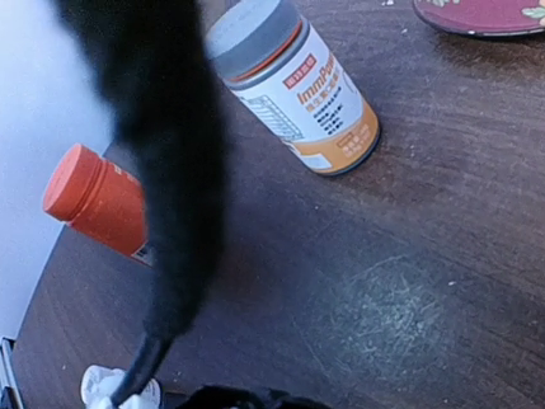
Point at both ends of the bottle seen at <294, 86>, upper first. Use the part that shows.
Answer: <228, 10> and <358, 164>
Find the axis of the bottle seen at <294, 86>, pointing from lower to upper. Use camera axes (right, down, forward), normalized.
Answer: x=-0.61, y=-0.50, z=-0.61
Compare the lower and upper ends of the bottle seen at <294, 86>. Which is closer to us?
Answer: Upper
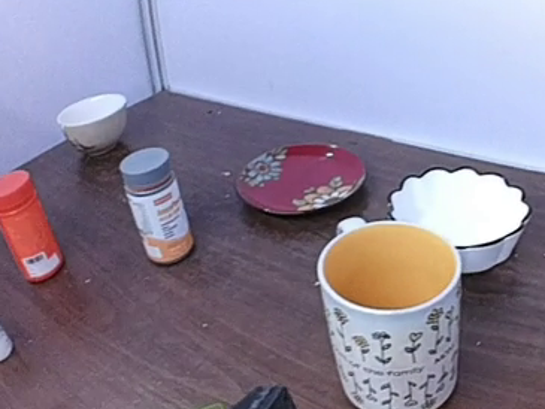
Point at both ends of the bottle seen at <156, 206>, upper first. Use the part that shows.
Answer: <140, 150> and <176, 262>
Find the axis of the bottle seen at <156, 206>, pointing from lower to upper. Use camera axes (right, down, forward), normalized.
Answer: x=-0.18, y=-0.84, z=-0.51
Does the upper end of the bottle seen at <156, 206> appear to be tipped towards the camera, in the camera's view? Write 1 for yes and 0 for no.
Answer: 1
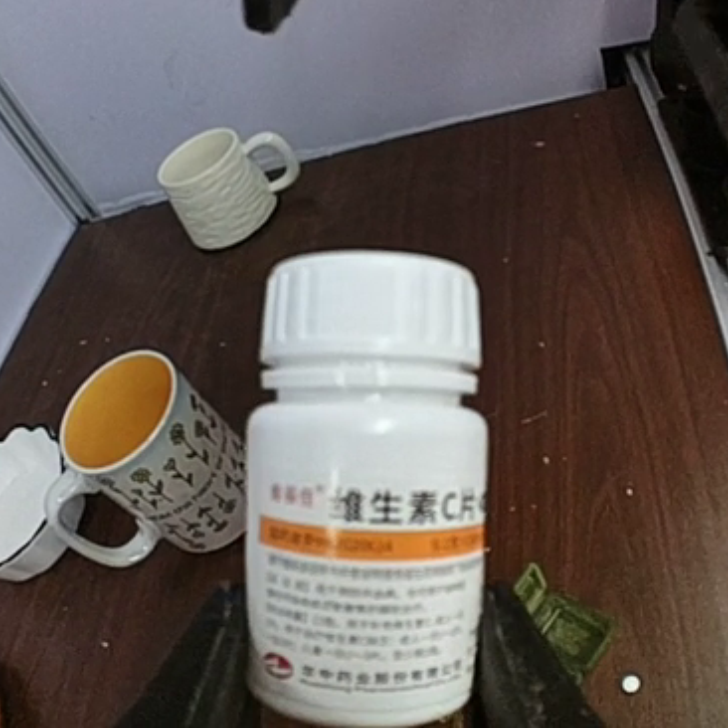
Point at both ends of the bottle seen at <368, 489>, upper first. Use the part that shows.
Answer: <378, 251> and <357, 727>
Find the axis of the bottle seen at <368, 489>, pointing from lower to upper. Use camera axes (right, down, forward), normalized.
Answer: x=0.04, y=-0.99, z=0.13
